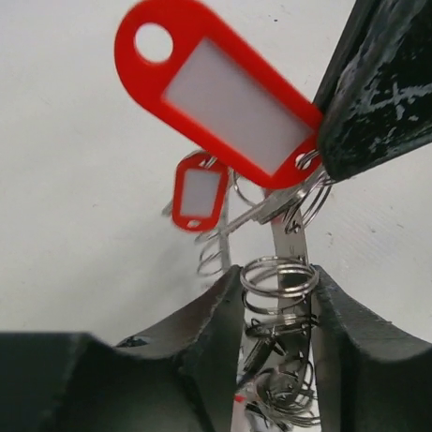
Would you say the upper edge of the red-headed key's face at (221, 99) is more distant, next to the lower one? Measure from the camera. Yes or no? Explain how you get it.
Normal (right, down, forward): x=0.12, y=0.55, z=-0.83
Result: no
